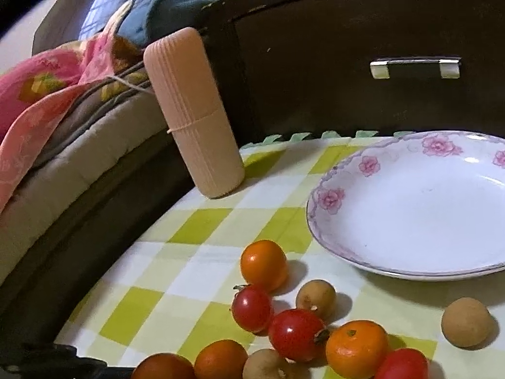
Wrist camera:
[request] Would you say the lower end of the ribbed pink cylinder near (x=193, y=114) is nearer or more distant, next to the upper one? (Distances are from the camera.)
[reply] more distant
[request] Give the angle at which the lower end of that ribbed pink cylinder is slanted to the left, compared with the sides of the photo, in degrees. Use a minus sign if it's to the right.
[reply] -22
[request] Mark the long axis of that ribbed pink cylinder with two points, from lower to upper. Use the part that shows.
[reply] (x=227, y=193) and (x=165, y=36)
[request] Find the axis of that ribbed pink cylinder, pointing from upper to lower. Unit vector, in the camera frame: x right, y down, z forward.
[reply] x=0.36, y=0.82, z=0.44
